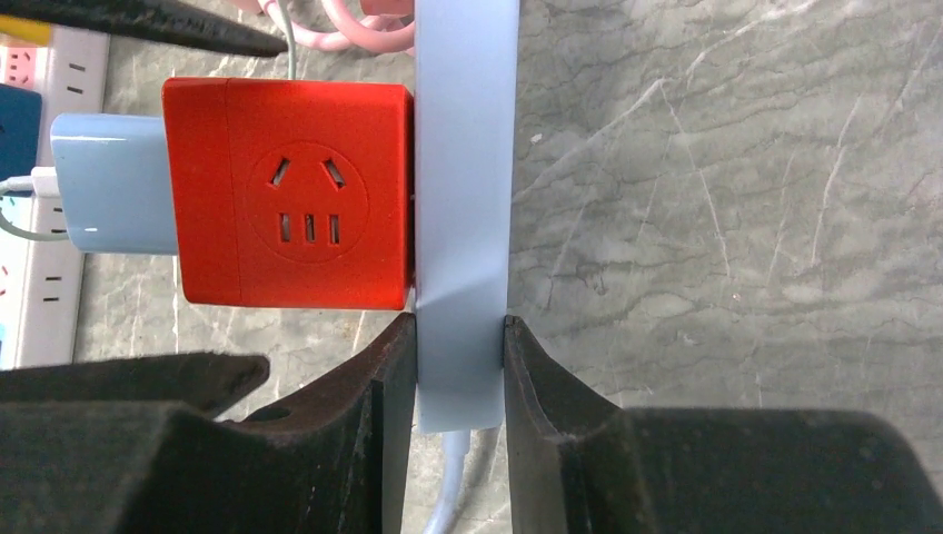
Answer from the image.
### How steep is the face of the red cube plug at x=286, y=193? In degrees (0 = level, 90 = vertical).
31 deg.

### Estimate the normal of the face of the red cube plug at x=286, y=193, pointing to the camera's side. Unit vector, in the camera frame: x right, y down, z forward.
[0.04, 0.26, -0.97]

